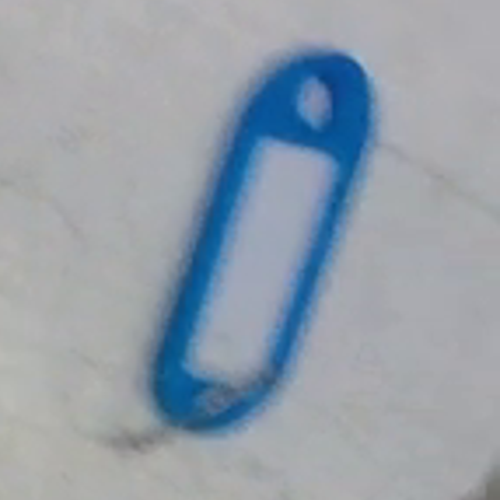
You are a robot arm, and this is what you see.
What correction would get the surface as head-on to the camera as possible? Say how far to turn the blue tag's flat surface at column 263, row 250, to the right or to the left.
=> turn it to the left by 47°
